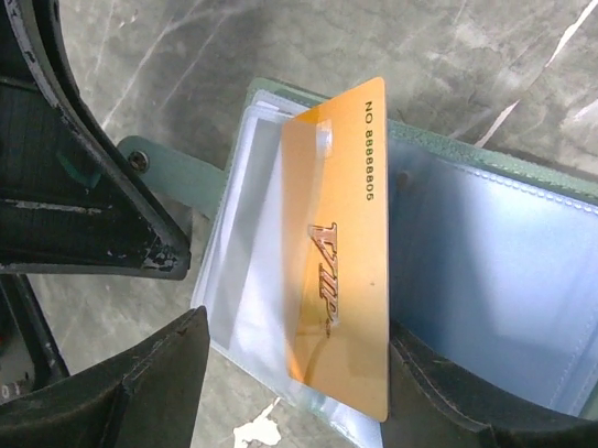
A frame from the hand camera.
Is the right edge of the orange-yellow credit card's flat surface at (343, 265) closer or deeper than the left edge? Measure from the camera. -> closer
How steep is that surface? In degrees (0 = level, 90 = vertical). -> 16 deg
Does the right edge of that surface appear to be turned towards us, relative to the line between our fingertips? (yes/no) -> yes
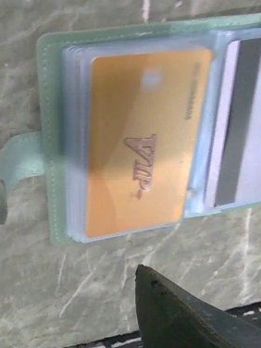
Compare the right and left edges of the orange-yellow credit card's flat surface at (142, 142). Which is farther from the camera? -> the right edge
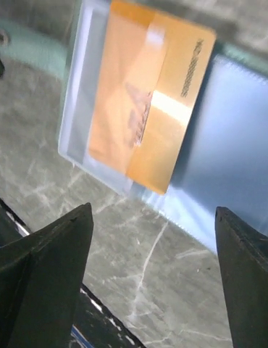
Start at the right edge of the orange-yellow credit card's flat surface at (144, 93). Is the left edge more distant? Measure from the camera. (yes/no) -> yes
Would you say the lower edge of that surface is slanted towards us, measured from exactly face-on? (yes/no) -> no
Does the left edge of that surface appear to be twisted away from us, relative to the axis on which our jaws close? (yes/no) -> yes
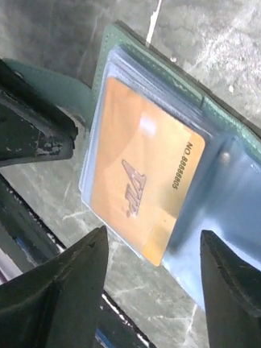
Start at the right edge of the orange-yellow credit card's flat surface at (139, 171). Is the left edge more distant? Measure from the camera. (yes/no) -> yes
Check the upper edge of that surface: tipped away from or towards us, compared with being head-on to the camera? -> towards
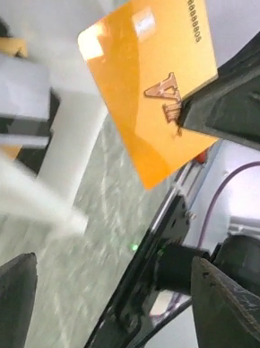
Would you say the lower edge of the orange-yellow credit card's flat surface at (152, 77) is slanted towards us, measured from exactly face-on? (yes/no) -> no
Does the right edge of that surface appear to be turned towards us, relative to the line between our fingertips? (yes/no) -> no
